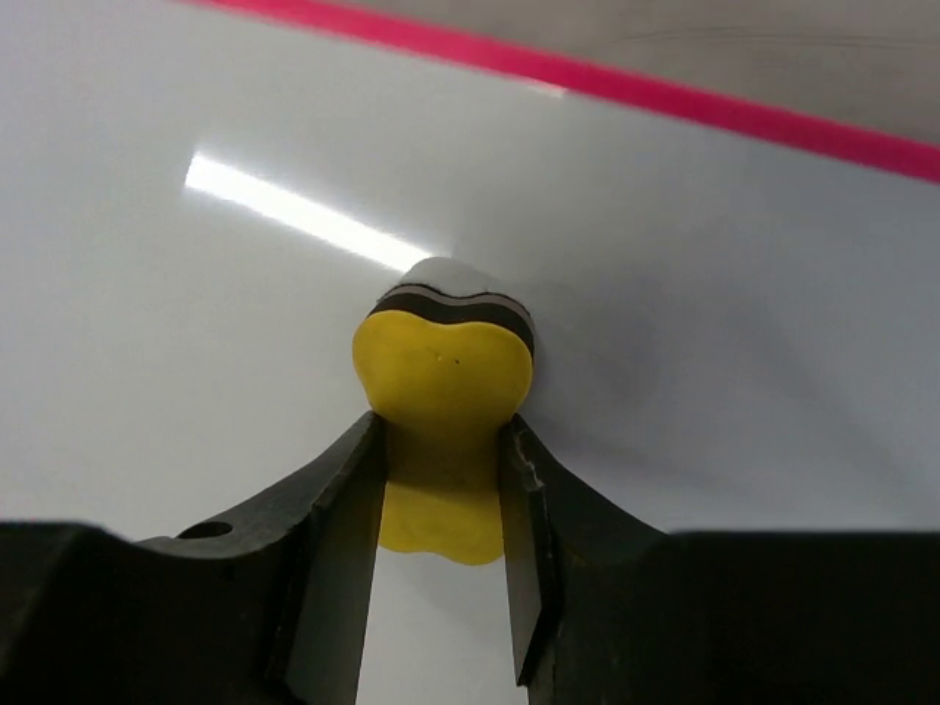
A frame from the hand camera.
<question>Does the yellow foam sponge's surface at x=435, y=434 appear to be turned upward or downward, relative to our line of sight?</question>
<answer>Down</answer>
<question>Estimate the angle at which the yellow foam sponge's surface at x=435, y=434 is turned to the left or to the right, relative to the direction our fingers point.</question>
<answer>Left by 6 deg</answer>
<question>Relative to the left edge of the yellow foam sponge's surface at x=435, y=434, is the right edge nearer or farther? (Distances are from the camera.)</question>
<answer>Nearer</answer>
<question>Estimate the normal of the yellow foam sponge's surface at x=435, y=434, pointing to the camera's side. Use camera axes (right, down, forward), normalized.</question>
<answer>x=-0.10, y=0.47, z=-0.87</answer>
